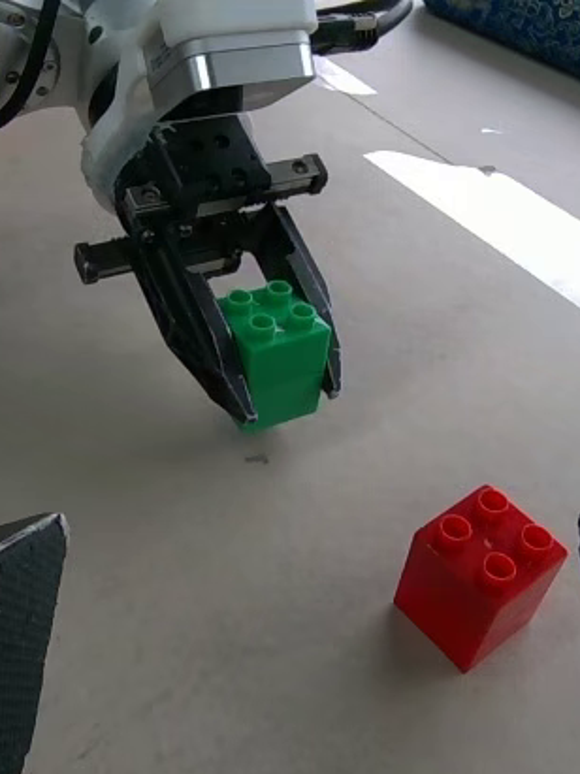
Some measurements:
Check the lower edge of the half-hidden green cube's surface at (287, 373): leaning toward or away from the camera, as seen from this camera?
away
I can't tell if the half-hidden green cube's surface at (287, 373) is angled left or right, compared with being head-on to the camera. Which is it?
right
